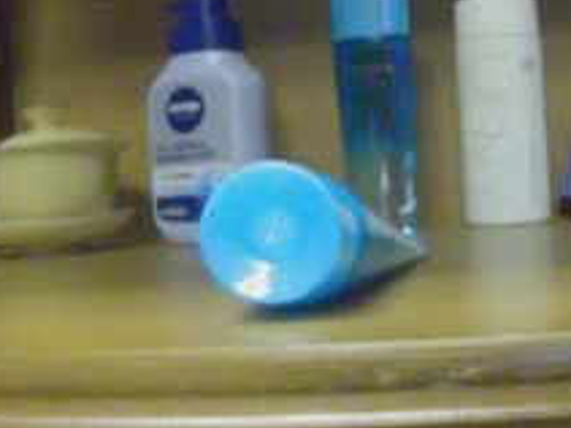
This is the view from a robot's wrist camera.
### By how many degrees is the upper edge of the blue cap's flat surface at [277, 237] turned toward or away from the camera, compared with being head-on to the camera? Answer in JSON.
{"direction": "away", "degrees": 3}

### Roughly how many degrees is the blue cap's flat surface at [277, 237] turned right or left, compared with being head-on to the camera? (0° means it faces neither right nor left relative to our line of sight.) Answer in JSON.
{"direction": "left", "degrees": 7}

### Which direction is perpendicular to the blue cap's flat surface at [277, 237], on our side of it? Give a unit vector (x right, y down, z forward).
x=-0.11, y=-0.08, z=-0.99

